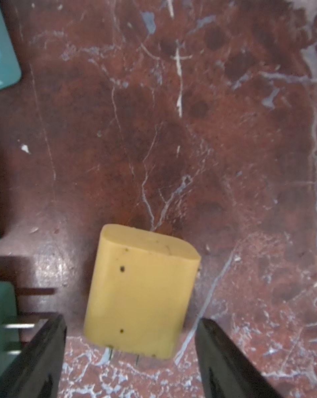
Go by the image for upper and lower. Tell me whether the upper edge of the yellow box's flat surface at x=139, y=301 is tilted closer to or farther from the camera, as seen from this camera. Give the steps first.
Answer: Normal (right, down, forward): [0.13, 0.15, -0.98]
Result: Closer
